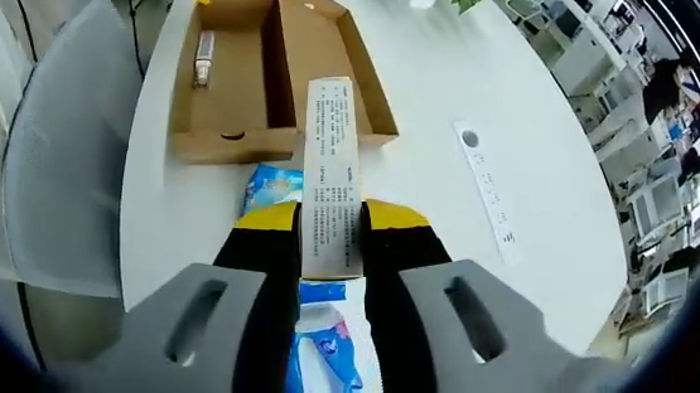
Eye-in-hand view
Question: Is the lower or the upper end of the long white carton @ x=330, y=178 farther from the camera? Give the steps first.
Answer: Ends: lower x=332, y=280; upper x=329, y=76
Axis, upper to lower (right, down, forward): (0.04, 0.96, -0.28)
Result: Upper

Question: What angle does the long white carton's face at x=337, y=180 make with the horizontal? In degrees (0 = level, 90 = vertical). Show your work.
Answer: Normal (right, down, forward): (0.03, -0.27, -0.96)
Up: (0.26, -0.27, -0.93)
Result: 14°

